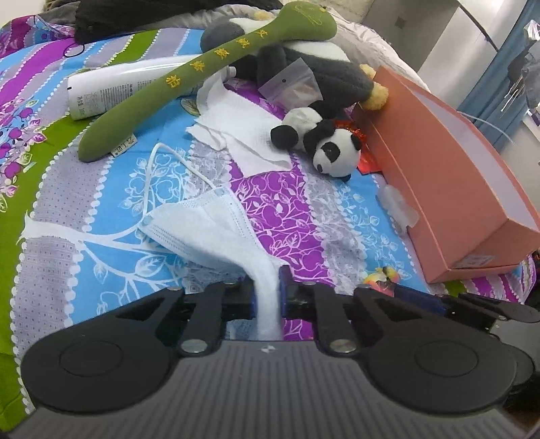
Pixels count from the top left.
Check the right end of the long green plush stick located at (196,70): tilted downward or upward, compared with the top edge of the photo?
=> Up.
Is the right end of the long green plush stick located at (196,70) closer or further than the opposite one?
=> Further.
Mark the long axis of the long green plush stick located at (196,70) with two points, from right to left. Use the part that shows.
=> (330,11) and (79,159)
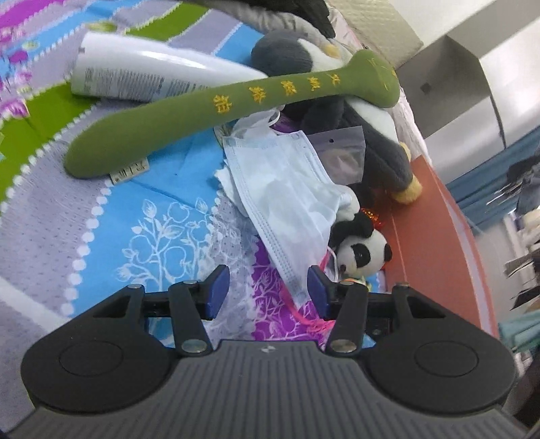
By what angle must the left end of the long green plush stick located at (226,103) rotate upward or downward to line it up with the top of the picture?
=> Turn it up by 15°.
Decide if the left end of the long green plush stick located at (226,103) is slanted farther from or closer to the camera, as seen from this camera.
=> Closer.
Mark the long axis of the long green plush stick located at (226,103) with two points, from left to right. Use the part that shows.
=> (65,167) and (397,76)
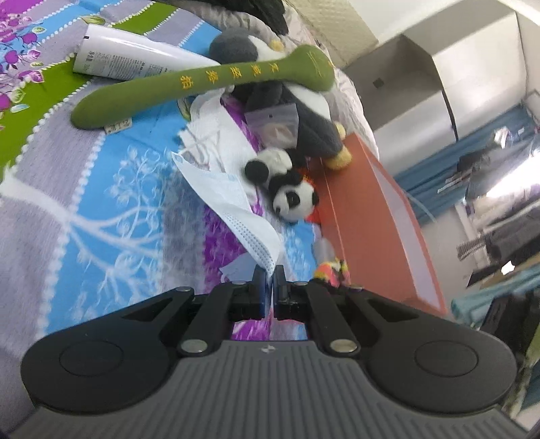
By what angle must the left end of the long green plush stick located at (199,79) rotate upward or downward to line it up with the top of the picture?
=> Turn it up by 12°.
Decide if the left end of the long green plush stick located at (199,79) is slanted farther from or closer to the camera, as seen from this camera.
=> Closer.
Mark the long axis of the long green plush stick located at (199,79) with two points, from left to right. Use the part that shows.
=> (71,121) and (333,65)
